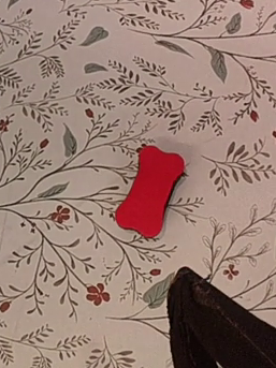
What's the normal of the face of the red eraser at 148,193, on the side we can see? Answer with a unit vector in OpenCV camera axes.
x=0.00, y=-0.22, z=-0.98

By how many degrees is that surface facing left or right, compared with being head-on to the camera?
1 degree right.

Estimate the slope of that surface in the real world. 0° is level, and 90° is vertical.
1 degree.

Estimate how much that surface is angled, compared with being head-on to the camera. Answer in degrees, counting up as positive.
11

